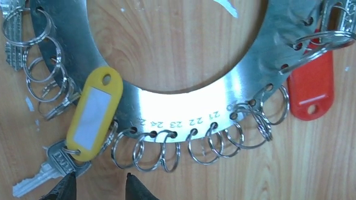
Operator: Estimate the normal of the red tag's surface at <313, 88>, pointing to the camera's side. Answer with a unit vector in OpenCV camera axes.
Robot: (0.24, 0.23, -0.94)
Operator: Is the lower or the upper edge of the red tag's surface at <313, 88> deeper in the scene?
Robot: lower
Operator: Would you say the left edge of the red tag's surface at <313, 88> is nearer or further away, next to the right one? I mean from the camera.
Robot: nearer
